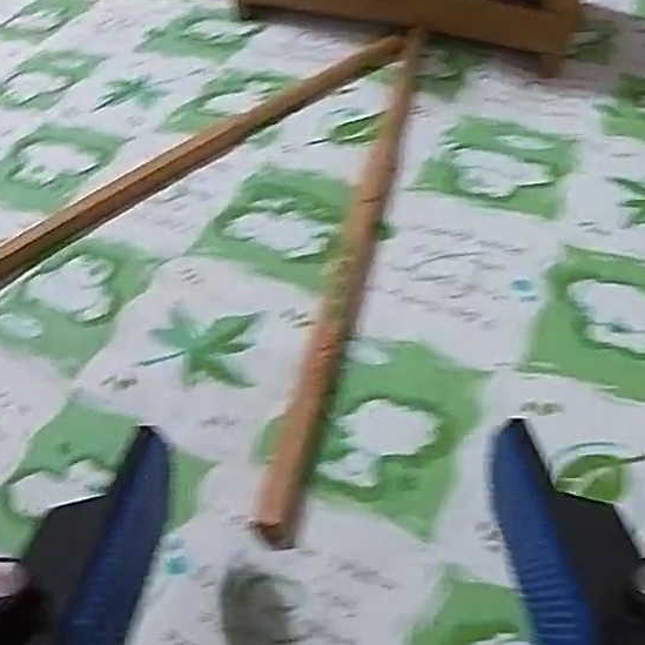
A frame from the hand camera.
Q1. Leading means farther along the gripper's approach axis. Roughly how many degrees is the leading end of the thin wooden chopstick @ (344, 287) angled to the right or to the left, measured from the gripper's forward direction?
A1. right by 16°

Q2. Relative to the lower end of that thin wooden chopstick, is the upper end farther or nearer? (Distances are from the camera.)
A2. farther

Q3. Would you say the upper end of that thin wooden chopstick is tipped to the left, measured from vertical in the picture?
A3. no

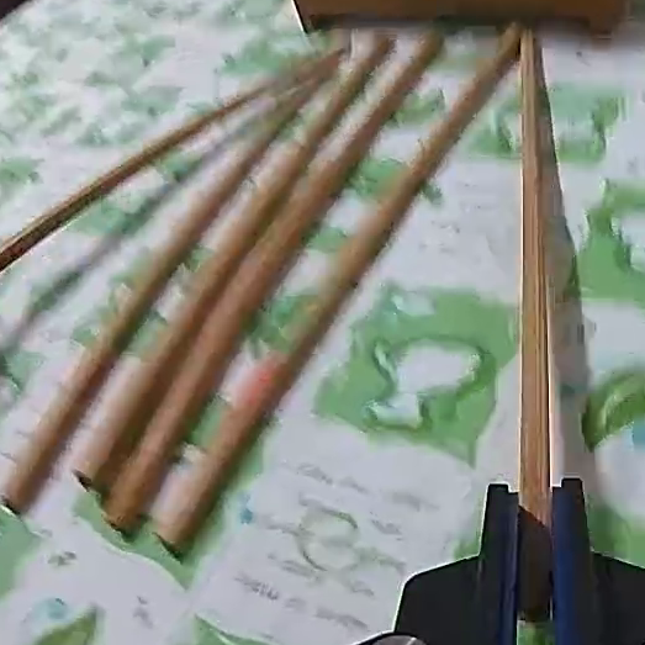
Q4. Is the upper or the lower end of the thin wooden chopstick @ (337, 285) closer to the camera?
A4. lower

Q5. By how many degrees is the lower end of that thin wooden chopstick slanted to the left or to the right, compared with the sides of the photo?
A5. left by 35°

